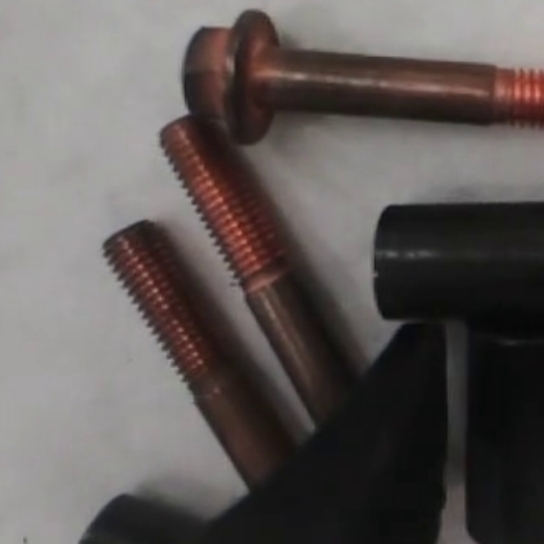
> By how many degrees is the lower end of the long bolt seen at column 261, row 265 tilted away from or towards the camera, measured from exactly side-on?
away by 2 degrees
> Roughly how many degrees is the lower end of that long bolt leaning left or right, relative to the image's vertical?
right by 28 degrees
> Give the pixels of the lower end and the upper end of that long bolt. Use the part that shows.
column 338, row 412 and column 183, row 117
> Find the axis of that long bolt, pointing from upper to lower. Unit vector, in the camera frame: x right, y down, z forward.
x=0.47, y=0.88, z=0.04
